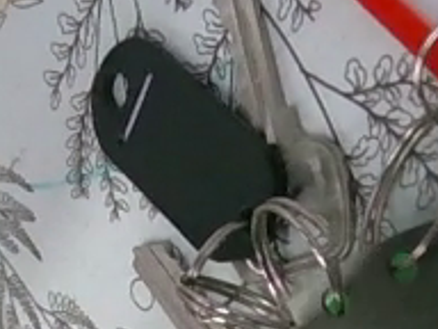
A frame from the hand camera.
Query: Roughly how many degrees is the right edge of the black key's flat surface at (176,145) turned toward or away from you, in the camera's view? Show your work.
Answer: Normal (right, down, forward): (-0.69, -0.06, -0.72)
Result: toward by 46 deg
